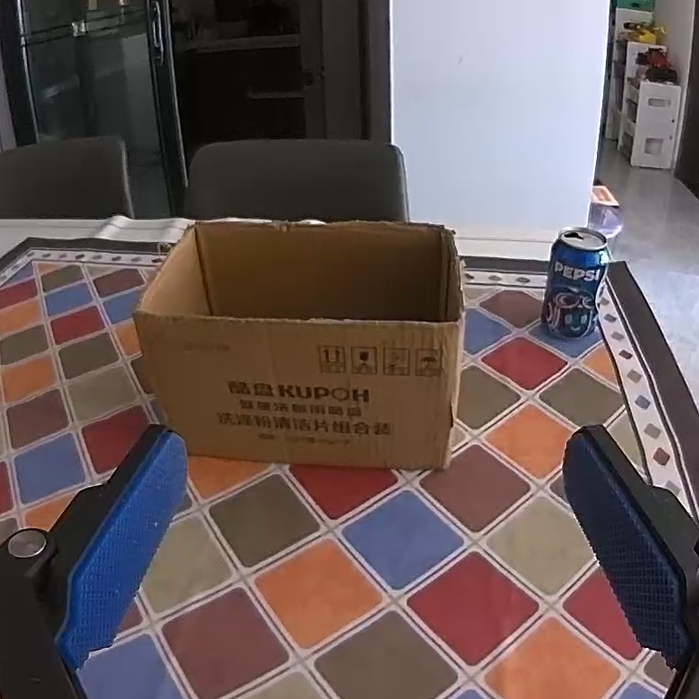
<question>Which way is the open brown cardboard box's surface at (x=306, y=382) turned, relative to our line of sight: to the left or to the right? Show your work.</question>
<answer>Normal (right, down, forward): x=-0.10, y=0.64, z=-0.76
Result: to the left</answer>
